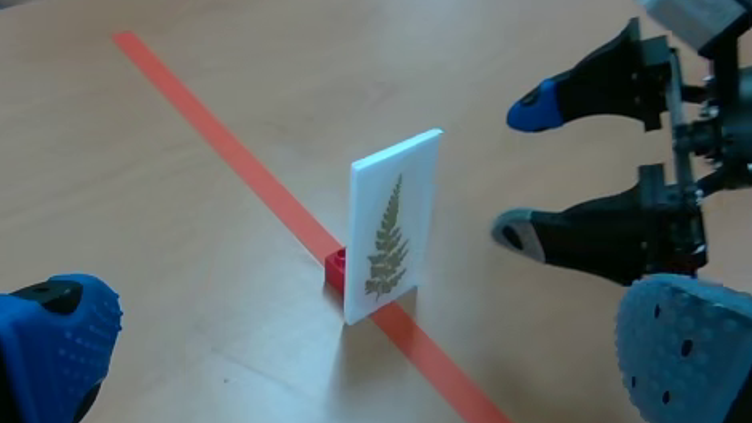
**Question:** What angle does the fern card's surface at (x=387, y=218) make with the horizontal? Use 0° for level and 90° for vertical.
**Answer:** 83°

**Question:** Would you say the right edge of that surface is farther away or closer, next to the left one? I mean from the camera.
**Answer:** Farther away

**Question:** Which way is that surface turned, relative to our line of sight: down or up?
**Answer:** Down

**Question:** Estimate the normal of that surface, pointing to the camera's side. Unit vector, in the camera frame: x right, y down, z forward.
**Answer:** (0.70, 0.48, -0.54)

